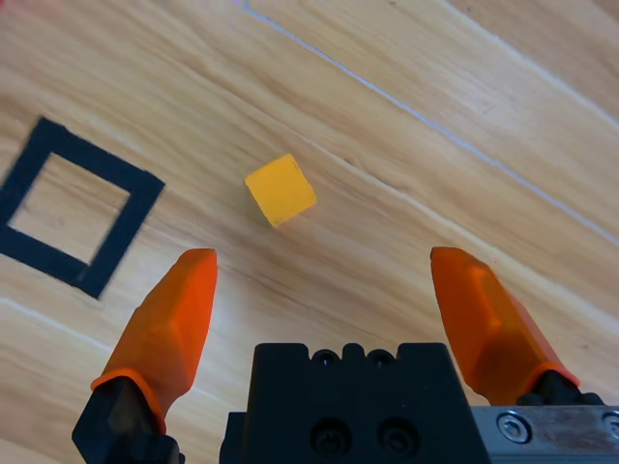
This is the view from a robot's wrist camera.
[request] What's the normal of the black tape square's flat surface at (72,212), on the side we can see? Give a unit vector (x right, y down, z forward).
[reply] (0.16, -0.02, -0.99)
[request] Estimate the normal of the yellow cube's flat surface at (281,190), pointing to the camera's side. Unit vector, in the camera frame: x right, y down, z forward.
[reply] (0.16, -0.01, -0.99)
